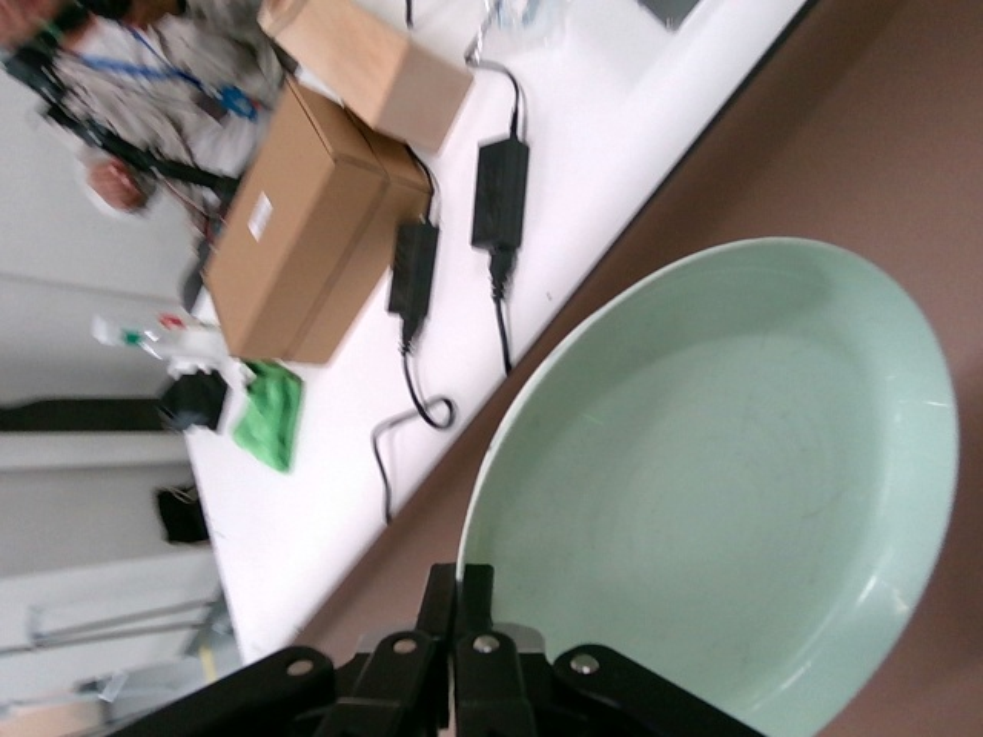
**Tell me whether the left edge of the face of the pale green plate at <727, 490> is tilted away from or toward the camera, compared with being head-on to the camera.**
toward the camera

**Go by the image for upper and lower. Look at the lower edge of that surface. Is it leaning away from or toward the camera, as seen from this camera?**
away from the camera

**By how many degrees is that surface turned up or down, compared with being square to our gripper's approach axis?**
10° down

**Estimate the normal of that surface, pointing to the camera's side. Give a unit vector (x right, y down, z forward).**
x=0.27, y=0.23, z=-0.94

